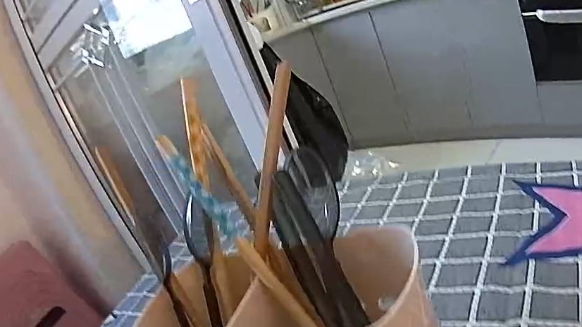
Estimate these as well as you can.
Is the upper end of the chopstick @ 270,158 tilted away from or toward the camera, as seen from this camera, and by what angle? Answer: 2 degrees toward.
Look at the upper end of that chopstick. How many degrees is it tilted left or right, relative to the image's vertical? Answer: 8 degrees right.
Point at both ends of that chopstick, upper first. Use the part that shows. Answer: 286,61 and 258,256
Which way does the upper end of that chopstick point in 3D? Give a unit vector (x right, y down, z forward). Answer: (0.13, -0.99, -0.04)
